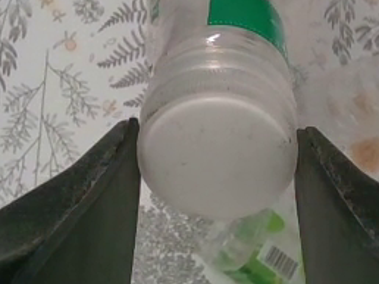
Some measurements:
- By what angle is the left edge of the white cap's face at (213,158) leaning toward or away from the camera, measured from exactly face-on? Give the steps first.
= Normal (right, down, forward): x=-0.08, y=0.60, z=-0.80
Result: 3° away.
